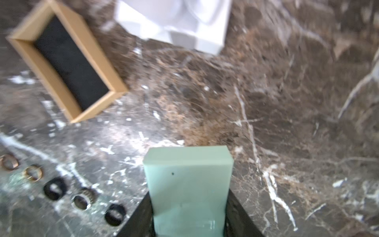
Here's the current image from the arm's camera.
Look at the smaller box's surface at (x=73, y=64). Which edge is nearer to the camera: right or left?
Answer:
Right.
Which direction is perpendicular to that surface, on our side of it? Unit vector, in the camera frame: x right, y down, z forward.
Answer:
[-0.07, 0.19, -0.98]
